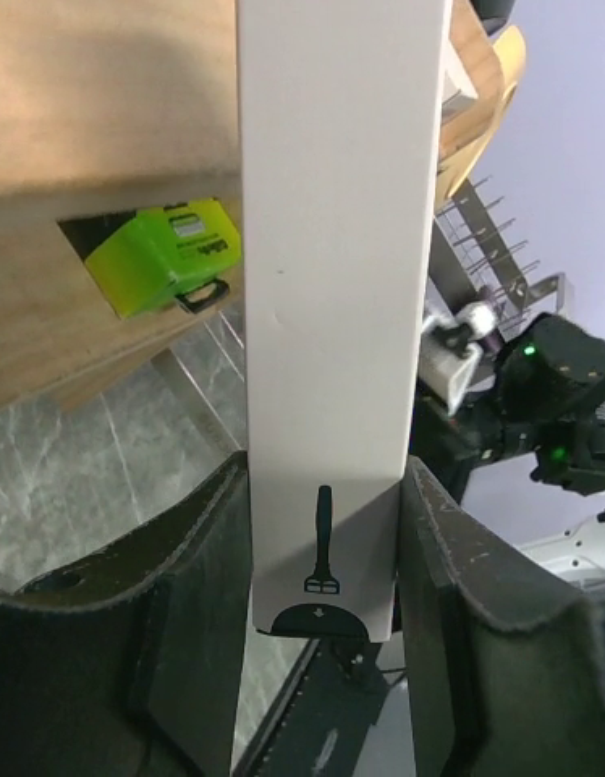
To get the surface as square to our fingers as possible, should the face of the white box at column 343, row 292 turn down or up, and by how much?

turn it 27 degrees down

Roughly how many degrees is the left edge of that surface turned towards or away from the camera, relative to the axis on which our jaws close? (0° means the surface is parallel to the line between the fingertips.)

0 degrees

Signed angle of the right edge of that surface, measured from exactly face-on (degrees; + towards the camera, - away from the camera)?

1

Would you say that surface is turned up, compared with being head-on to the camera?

no

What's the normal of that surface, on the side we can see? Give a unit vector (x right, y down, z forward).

(-0.08, 0.40, -0.91)

